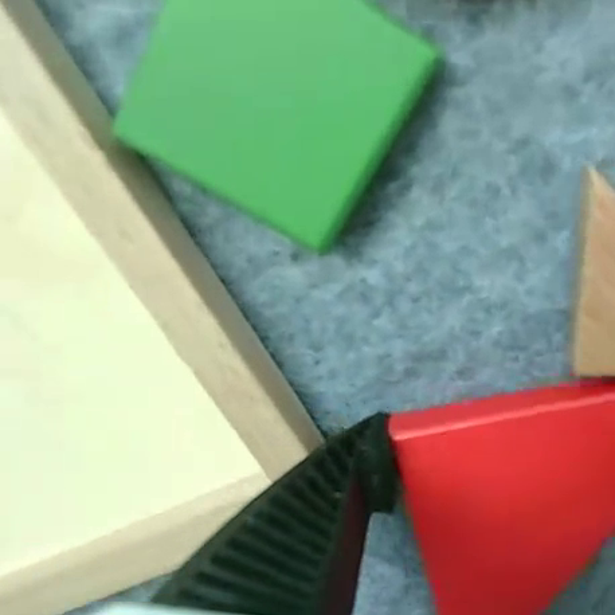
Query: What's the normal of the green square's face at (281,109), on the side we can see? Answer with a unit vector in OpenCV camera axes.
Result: x=-0.23, y=0.37, z=-0.90
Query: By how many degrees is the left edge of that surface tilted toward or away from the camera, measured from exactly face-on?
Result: Away from the camera by 16 degrees
